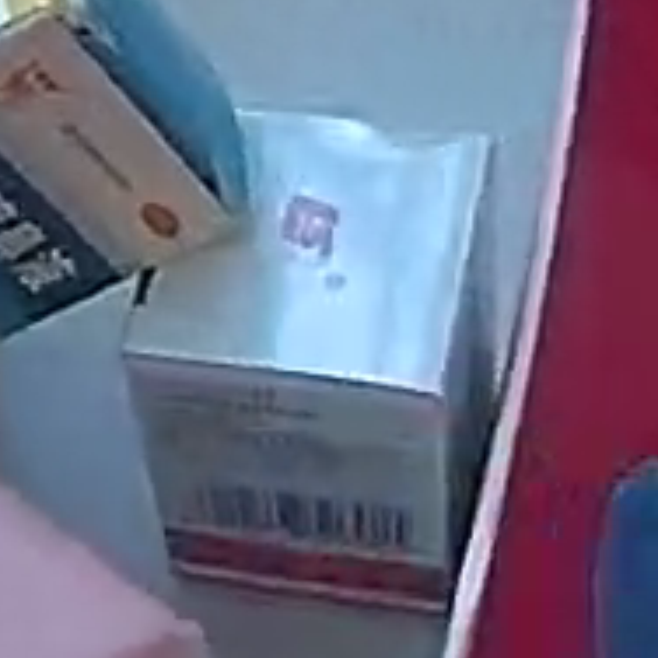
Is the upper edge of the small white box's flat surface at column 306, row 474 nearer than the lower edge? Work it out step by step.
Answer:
Normal (right, down, forward): [-0.21, 0.81, -0.55]
Result: yes
